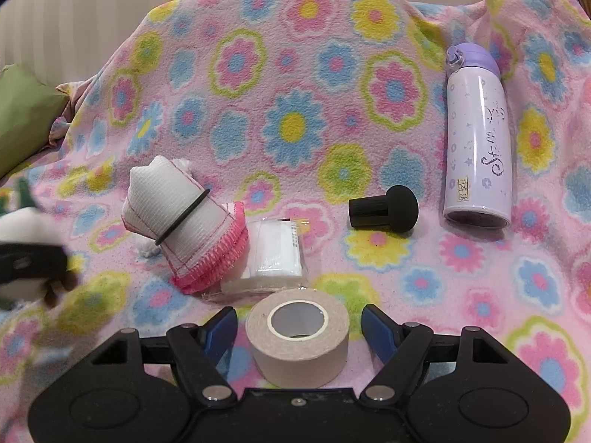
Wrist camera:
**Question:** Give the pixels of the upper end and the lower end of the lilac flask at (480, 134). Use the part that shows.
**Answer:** (466, 42) and (479, 227)

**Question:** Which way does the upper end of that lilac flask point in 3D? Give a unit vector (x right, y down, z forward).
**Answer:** [0.19, -0.97, 0.15]

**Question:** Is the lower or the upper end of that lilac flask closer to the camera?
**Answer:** Lower

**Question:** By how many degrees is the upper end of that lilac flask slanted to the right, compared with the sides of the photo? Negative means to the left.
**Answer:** -4

